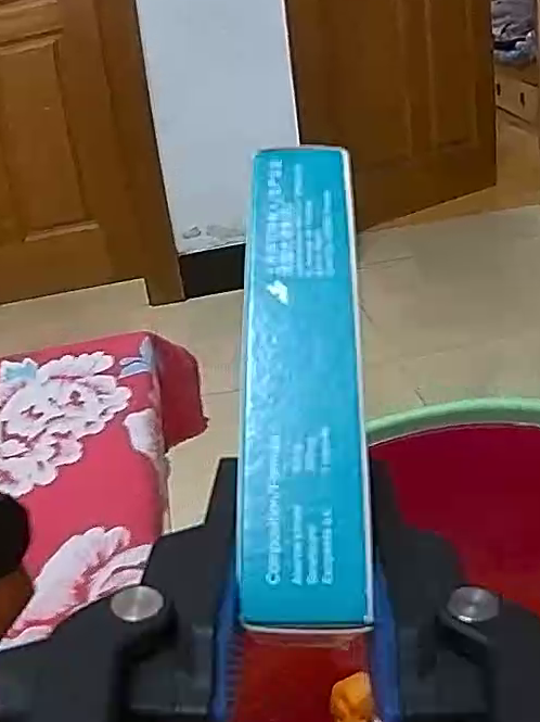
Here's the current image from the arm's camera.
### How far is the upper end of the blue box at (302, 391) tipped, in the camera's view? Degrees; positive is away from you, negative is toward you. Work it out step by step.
Ends: upper (301, 147); lower (303, 634)
Axis, lower to upper (right, down, forward): (0.02, -0.89, 0.45)
Result: 28

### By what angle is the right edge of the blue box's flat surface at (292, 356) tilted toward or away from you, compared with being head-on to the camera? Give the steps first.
Normal (right, down, forward): (-0.06, -0.45, -0.89)
Result: 2 deg toward

